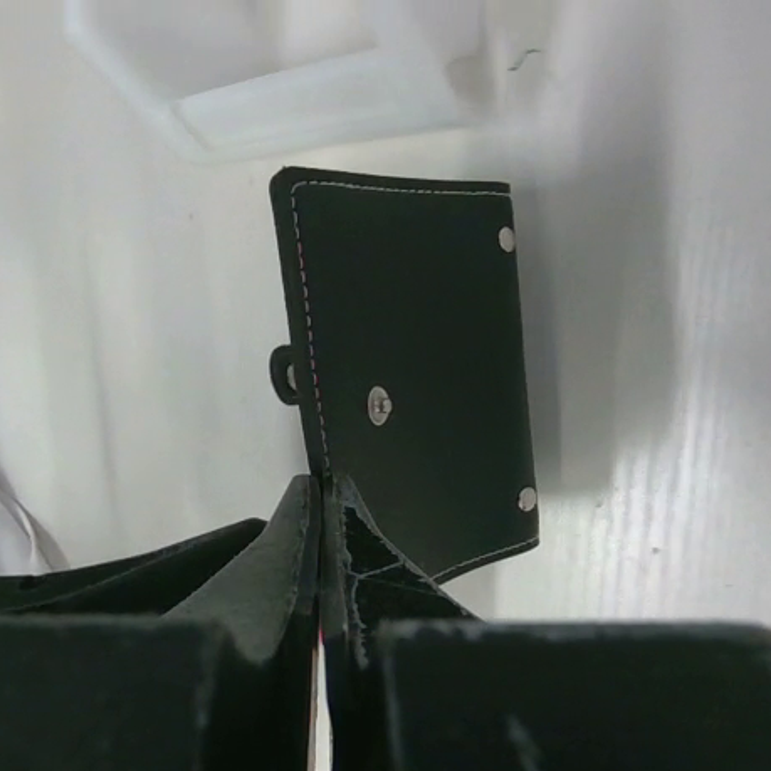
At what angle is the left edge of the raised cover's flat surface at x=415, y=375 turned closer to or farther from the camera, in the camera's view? Closer by 49 degrees
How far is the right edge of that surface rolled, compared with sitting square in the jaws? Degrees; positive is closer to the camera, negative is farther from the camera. -43
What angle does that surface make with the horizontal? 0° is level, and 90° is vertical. 85 degrees
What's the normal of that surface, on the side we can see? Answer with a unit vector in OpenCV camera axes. (0.73, 0.00, -0.68)
